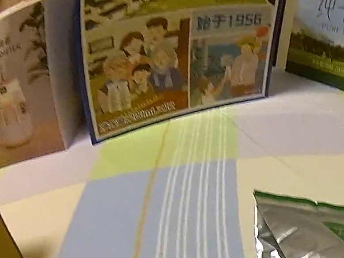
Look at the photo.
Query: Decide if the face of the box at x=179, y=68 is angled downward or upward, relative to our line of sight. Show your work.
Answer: Normal (right, down, forward): [0.28, 0.39, -0.87]
Result: Downward
